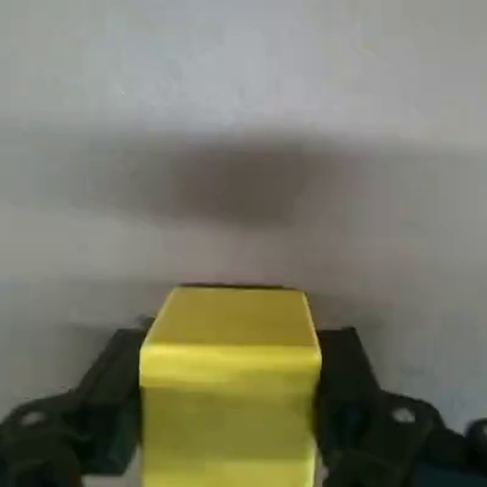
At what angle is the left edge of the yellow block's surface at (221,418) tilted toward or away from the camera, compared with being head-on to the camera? Away from the camera by 4°.
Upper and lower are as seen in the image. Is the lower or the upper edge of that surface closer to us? The upper edge.
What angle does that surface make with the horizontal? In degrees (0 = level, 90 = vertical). 3°.
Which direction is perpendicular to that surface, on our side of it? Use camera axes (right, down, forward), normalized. x=-0.03, y=0.26, z=-0.97
